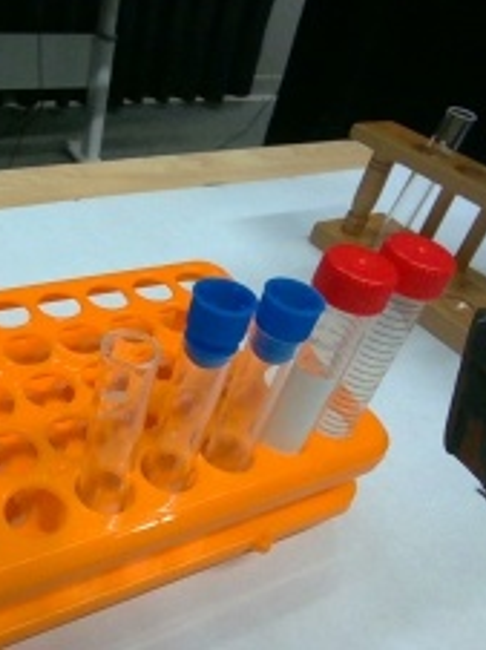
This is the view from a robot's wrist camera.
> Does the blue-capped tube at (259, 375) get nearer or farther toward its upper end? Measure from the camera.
nearer
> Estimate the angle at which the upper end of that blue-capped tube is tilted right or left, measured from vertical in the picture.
right by 24 degrees
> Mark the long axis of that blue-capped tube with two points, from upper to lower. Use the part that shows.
(301, 282) and (217, 467)
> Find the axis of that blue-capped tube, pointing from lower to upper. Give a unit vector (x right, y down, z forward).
(0.28, -0.73, -0.62)
